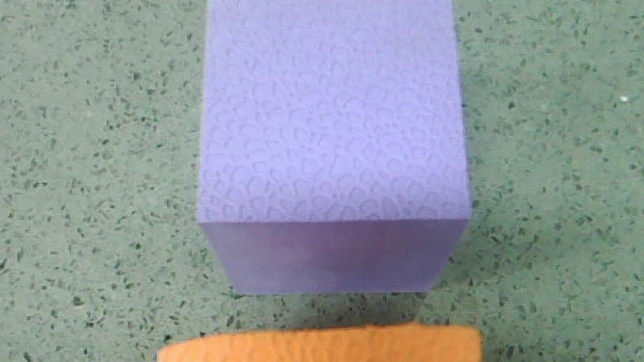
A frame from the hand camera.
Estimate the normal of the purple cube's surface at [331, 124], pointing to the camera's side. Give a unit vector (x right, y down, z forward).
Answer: (-0.03, -0.44, -0.90)
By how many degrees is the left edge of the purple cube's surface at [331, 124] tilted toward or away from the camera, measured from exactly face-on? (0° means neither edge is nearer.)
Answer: away by 1°
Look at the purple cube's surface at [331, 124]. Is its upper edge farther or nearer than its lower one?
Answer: farther
